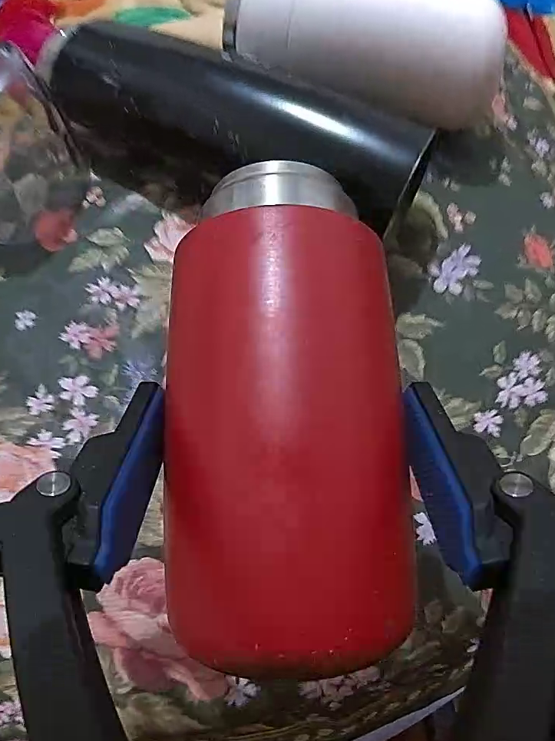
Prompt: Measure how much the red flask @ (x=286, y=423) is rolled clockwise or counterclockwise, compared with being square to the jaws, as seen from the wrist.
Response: Counterclockwise by 5°

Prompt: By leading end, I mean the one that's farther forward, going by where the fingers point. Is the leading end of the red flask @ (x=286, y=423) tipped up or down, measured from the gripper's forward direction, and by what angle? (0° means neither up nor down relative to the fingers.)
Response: Up by 46°

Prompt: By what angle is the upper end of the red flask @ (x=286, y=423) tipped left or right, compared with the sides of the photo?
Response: Left by 4°

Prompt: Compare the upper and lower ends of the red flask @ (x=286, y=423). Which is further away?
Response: The upper end

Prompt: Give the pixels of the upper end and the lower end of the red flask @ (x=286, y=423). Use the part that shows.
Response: (x=269, y=162) and (x=306, y=678)

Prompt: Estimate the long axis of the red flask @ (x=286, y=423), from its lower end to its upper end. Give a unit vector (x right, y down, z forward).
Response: [-0.06, -0.96, 0.29]

